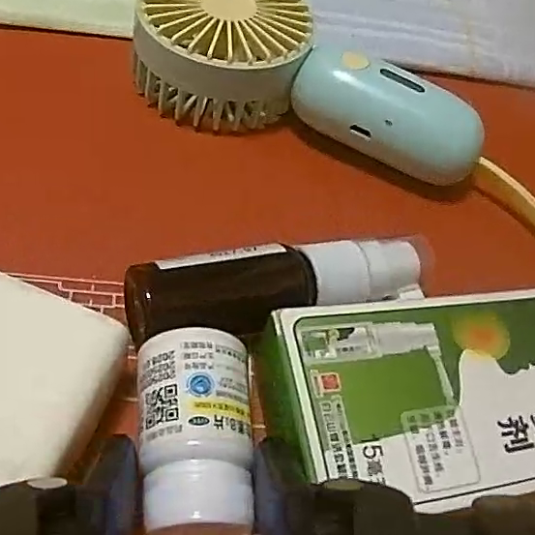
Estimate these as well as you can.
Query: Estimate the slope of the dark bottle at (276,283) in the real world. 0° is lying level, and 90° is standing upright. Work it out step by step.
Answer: Ends: right (426,260); left (125,305)
Axis, left to right (right, down, forward): (0.90, -0.13, 0.42)
Up: (0.19, -0.55, -0.82)
Result: 6 degrees
